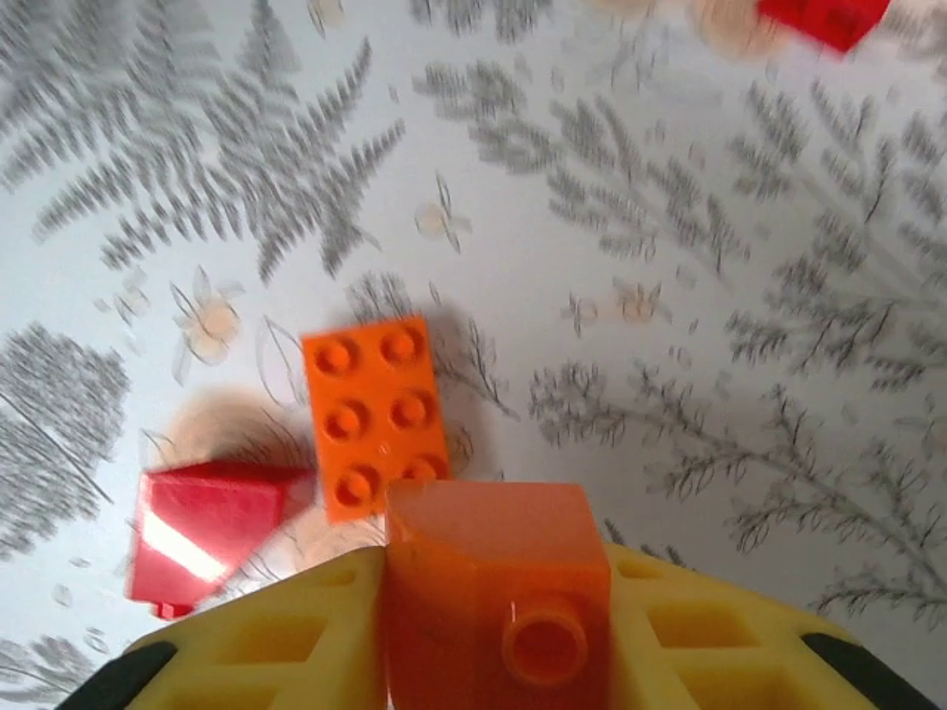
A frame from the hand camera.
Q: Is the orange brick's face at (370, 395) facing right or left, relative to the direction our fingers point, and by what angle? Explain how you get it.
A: Normal (right, down, forward): (0.04, -0.15, -0.99)
Fingers: (0.00, -0.42, 0.91)
Result: 3° right
